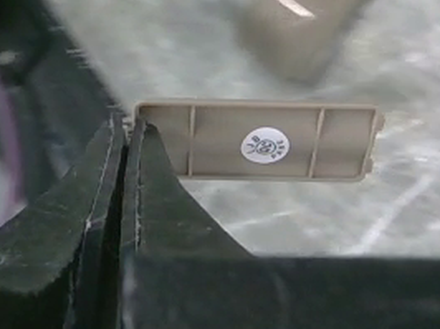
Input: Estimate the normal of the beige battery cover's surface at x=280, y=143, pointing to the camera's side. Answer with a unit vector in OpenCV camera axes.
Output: (0.07, 0.57, -0.82)
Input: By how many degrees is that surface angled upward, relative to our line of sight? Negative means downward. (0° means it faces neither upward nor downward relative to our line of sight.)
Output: -33
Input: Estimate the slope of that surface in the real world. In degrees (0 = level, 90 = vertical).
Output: 44 deg.
